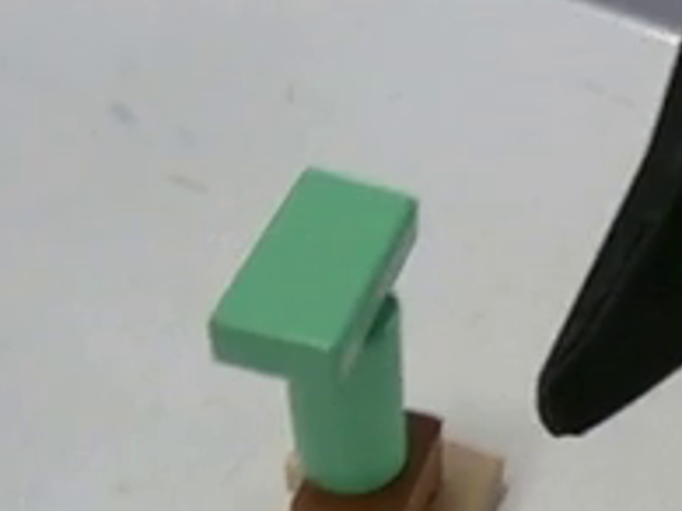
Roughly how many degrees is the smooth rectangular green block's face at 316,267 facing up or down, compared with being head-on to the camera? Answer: 45 degrees up
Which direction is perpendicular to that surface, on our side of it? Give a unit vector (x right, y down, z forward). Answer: x=-0.02, y=-0.72, z=-0.70
